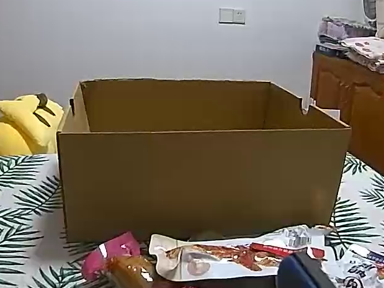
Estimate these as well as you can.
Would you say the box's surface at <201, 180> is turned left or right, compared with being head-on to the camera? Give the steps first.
Normal (right, down, forward): [0.20, 0.40, -0.89]
Result: Right
